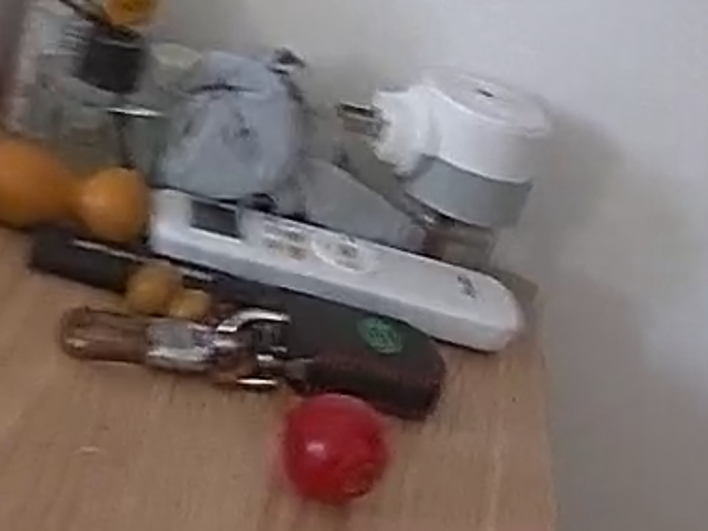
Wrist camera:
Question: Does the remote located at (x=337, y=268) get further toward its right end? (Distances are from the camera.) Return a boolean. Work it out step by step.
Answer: Ends: right (x=522, y=322); left (x=150, y=215)
Axis, left to right (right, down, forward): (0.92, 0.25, 0.28)
Result: true

